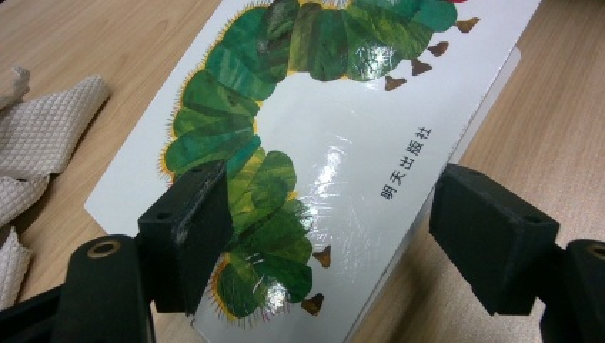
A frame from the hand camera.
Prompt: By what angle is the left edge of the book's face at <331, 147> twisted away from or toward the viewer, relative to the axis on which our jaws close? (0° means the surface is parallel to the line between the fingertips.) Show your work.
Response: Normal (right, down, forward): [-0.27, -0.29, -0.92]
Line between the fingertips: [1.00, 0.00, 0.00]
Result: away by 16 deg

